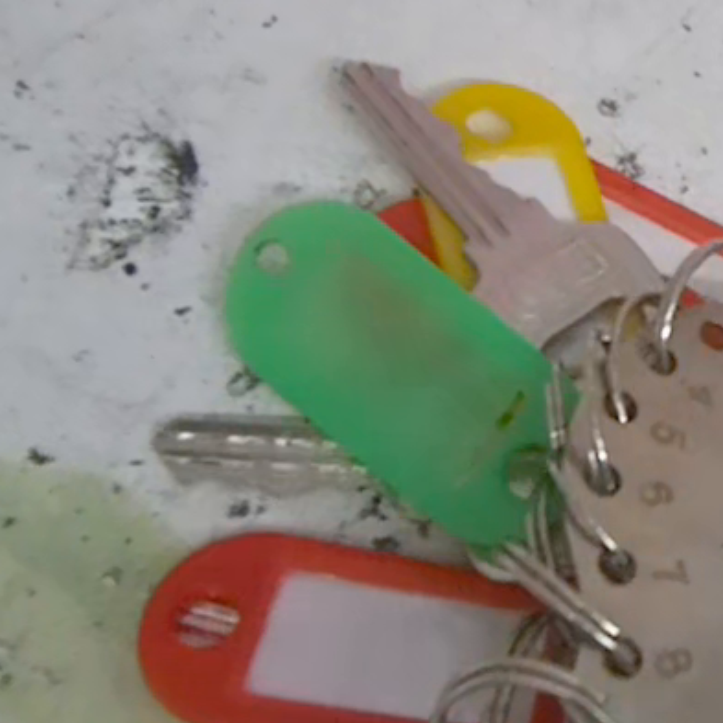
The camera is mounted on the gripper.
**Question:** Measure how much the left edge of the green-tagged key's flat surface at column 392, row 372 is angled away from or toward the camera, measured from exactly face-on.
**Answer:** 9 degrees away from the camera.

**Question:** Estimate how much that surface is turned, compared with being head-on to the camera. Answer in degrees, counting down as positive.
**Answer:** -15

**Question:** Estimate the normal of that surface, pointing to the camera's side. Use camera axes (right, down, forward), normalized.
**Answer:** [-0.17, -0.27, -0.95]

